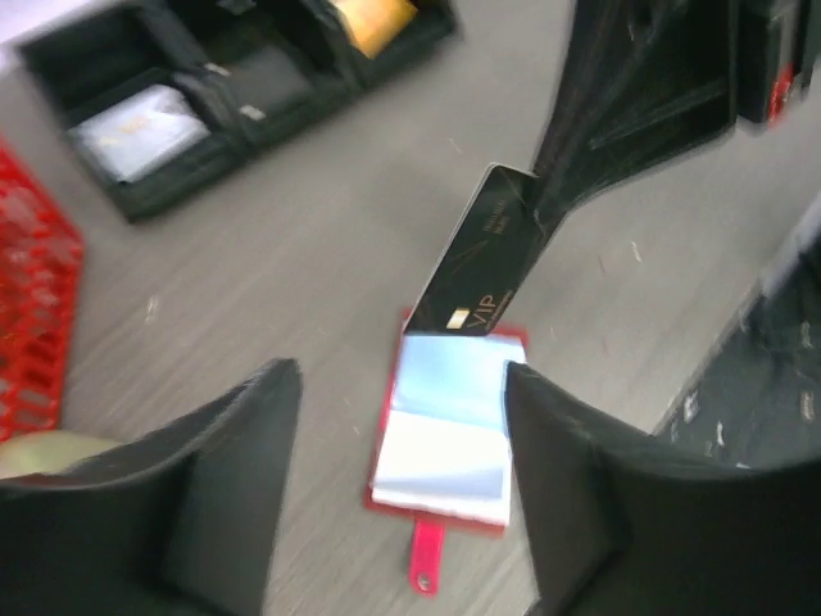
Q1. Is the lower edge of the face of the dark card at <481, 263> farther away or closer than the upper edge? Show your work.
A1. Normal (right, down, forward): (0.25, 0.65, -0.72)
Result: Farther away.

